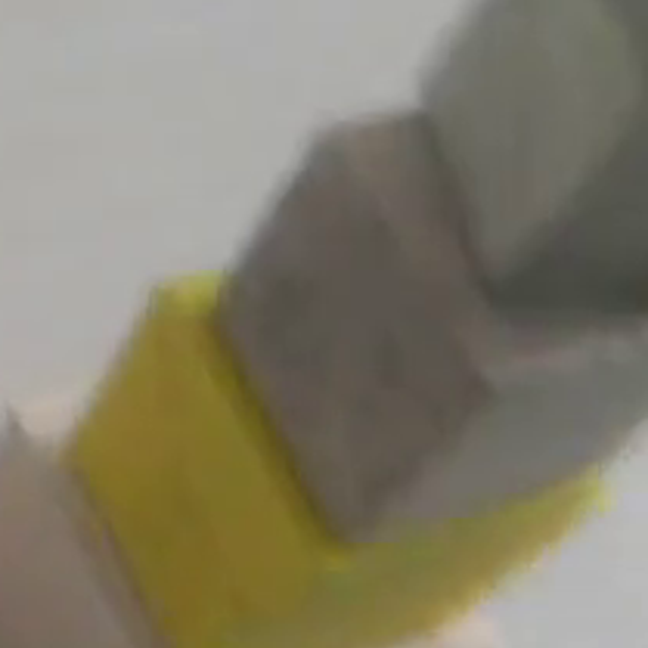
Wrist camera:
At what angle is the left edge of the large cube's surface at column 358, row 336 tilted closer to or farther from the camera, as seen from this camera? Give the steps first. Normal (right, down, forward): (-0.78, 0.19, -0.60)
Result: farther by 51 degrees
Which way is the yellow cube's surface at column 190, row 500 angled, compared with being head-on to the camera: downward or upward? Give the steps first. Normal (right, down, forward): (-0.78, 0.18, -0.60)
Result: down
